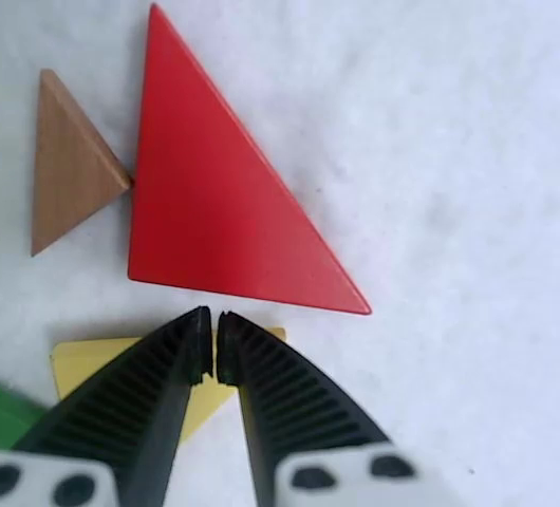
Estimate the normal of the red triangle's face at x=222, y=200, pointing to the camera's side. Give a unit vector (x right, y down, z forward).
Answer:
x=0.08, y=0.33, z=-0.94
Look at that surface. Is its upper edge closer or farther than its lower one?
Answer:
closer
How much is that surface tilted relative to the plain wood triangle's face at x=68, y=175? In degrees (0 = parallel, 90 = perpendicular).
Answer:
5°
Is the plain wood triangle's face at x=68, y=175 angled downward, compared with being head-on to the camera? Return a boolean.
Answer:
true
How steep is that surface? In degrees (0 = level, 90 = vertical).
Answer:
3°
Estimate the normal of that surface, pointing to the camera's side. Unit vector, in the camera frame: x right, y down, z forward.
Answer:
x=-0.01, y=0.33, z=-0.95
